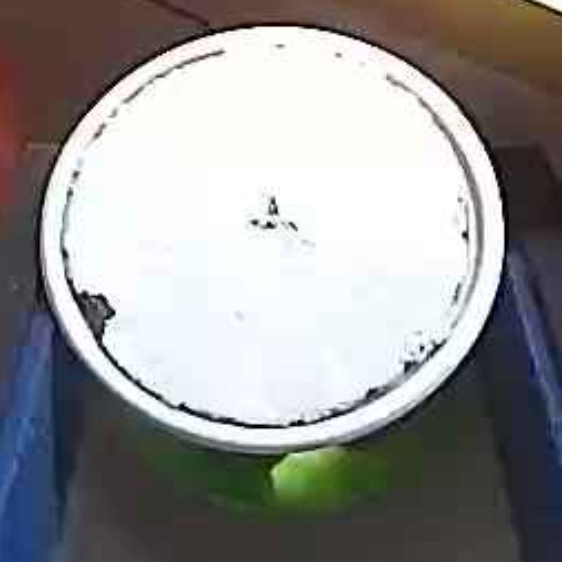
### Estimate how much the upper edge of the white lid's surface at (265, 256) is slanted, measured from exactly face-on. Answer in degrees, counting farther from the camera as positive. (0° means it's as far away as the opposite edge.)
18

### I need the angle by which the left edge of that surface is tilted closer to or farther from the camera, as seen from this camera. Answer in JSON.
{"direction": "farther", "degrees": 4}

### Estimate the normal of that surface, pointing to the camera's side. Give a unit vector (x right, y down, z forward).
[-0.06, -0.29, -0.96]

